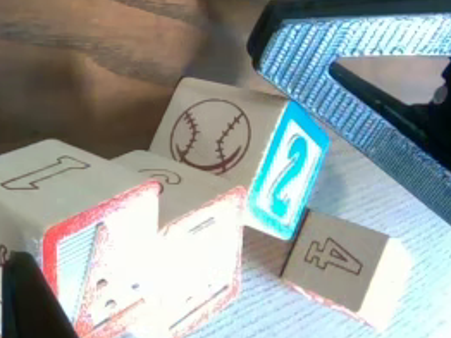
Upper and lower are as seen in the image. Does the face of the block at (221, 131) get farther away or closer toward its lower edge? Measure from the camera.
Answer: Closer.
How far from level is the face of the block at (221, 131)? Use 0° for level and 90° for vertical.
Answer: 89 deg.
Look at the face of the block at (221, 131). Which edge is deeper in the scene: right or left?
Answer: Left.
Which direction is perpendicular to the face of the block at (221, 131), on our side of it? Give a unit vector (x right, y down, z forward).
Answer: (-0.38, -0.30, -0.88)
